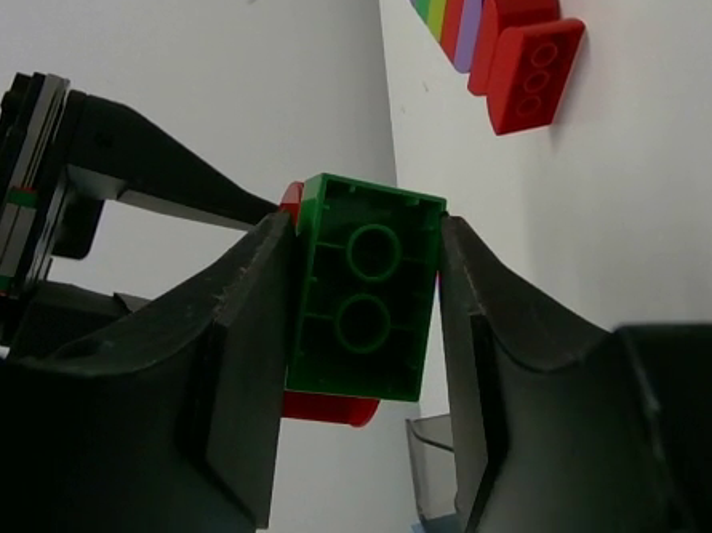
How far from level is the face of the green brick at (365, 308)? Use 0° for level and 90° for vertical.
87 degrees.
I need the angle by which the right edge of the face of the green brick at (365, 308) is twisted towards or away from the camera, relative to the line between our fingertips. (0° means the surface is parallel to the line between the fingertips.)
Away by 15 degrees.
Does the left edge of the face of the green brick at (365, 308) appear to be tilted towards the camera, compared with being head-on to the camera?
Yes.
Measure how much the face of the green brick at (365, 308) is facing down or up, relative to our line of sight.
Down by 7 degrees.
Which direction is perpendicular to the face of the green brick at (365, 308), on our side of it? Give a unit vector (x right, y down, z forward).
x=0.19, y=0.06, z=-0.98
